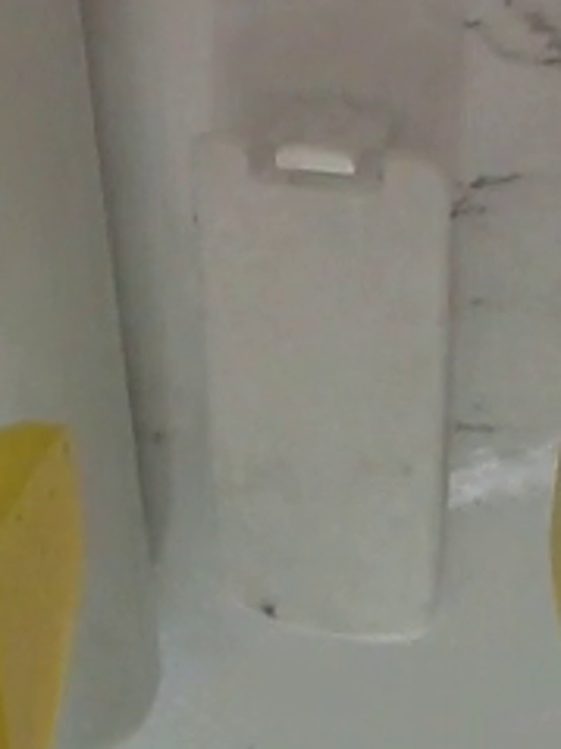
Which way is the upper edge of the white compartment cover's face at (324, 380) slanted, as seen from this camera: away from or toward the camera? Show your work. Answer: Normal (right, down, forward): (-0.24, 0.52, -0.82)
Result: toward
